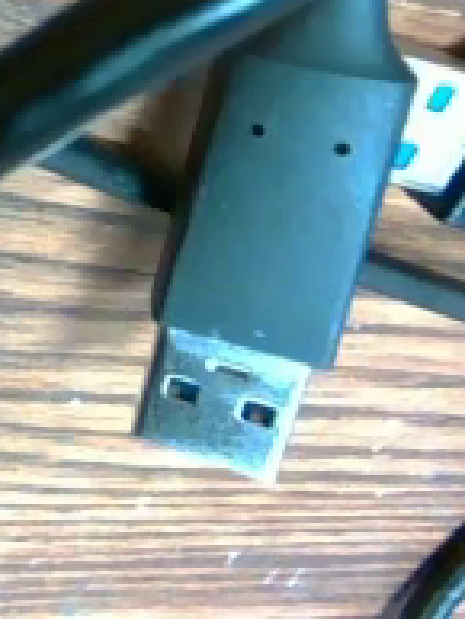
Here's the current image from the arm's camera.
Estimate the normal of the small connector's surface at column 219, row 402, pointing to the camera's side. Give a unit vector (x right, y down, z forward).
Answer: [0.11, 0.57, -0.81]
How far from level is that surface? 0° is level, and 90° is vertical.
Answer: 27 deg
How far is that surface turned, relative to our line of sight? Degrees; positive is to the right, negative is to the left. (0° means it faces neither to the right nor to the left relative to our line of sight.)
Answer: 7
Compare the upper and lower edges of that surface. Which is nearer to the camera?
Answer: the upper edge
